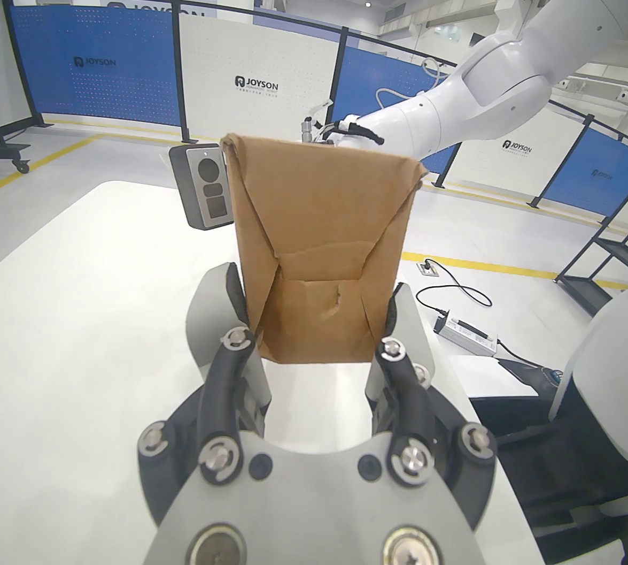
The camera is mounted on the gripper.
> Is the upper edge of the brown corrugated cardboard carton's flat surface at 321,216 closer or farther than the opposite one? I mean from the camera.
closer
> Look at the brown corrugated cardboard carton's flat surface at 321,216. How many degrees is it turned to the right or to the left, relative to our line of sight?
right by 5°
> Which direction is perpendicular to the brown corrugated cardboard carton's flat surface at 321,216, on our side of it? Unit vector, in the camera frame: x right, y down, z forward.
x=0.06, y=0.48, z=-0.88
